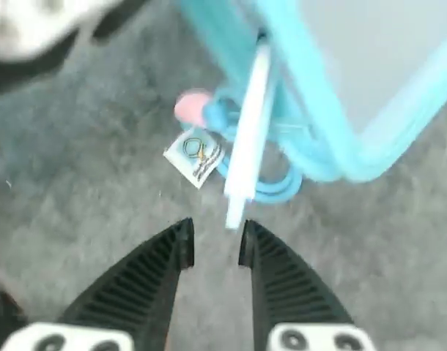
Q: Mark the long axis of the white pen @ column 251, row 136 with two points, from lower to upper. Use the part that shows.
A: column 234, row 229 and column 269, row 36
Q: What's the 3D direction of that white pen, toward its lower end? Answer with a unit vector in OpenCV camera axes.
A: (-0.17, 0.98, 0.09)
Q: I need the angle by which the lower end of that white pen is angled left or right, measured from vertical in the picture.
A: 10° left
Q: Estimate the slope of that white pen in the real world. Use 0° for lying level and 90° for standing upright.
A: 5°
